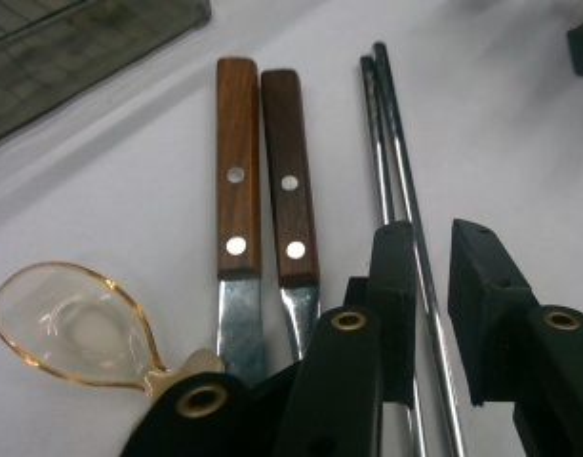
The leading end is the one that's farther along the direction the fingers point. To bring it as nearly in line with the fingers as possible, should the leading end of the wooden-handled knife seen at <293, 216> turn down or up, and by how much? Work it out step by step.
Ends: upper <278, 69>; lower <307, 357>
Axis, lower to upper (right, down, forward): (-0.08, -0.89, 0.45)
Fingers: (0.23, -0.30, 0.93)
Result: turn it 47 deg down
